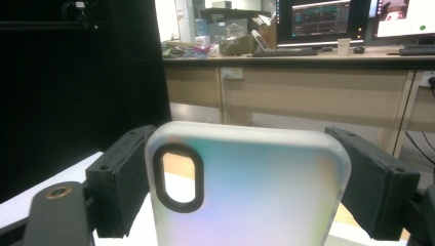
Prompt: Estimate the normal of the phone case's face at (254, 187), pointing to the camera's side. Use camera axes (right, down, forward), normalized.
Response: x=-0.09, y=0.35, z=-0.93

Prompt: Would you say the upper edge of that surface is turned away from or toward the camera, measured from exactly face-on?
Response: toward

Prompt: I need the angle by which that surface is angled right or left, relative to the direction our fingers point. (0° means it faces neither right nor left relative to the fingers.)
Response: left by 5°

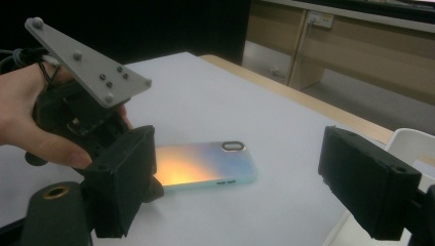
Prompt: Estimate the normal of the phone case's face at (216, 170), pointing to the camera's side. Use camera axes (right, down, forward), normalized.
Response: x=0.05, y=-0.83, z=-0.55

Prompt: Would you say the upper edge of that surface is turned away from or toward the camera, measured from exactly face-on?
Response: away

